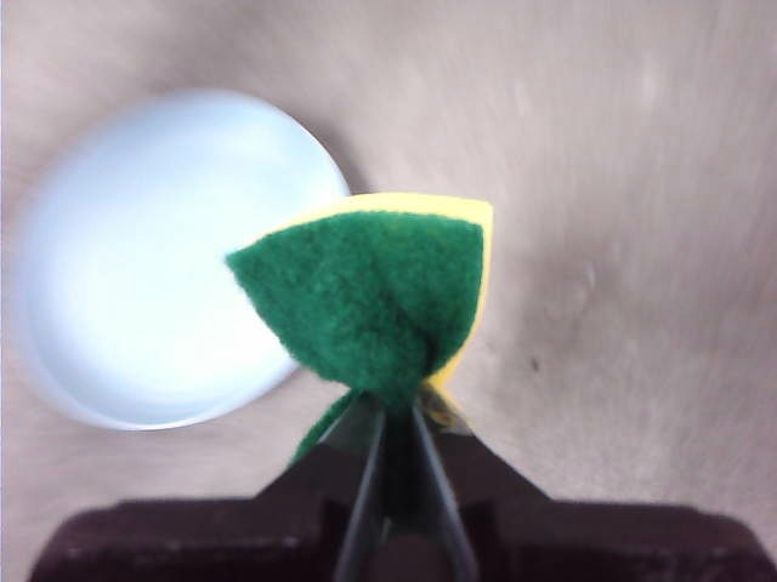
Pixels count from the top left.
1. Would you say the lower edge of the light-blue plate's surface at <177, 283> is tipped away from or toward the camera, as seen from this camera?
Toward the camera
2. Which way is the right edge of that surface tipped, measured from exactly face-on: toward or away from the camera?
Toward the camera
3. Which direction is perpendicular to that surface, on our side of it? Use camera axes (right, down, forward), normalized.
[-0.11, -0.28, -0.95]
